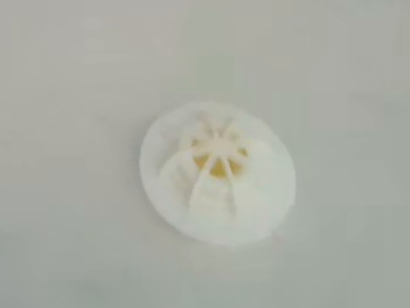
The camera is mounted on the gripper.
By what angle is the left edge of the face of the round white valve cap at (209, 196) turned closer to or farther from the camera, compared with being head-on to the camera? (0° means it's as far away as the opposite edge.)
7 degrees closer to the camera.
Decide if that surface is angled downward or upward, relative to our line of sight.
Upward.
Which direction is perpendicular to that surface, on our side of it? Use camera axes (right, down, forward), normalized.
x=0.10, y=-0.63, z=-0.77
